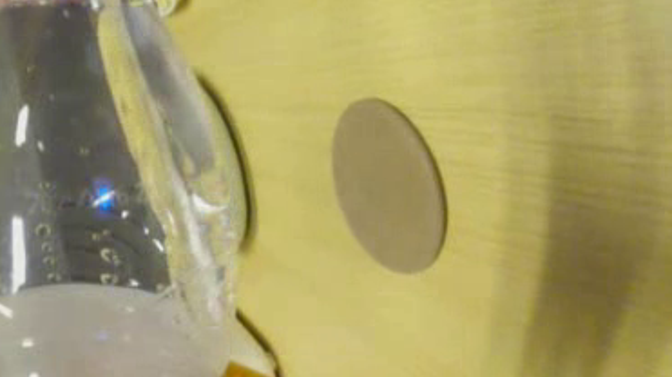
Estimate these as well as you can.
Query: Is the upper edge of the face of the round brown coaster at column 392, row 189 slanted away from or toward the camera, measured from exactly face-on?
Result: toward
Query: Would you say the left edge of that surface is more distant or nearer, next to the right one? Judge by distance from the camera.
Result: more distant
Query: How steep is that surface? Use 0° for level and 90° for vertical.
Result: 1°
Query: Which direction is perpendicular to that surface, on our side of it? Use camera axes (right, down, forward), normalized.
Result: (-0.85, 0.28, -0.45)
